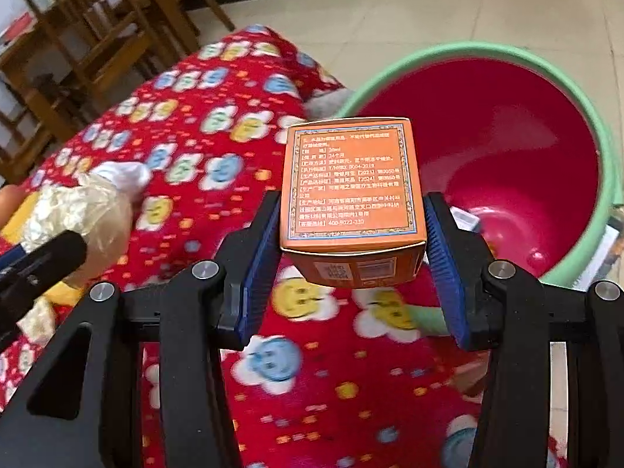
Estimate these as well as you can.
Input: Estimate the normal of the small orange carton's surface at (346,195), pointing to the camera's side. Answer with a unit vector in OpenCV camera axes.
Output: [-0.18, -0.33, -0.93]
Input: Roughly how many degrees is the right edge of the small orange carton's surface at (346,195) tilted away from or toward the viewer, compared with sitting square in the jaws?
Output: toward the viewer by 4°
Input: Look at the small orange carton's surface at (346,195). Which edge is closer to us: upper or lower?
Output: the lower edge
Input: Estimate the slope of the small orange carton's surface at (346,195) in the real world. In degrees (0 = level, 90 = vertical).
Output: 16°
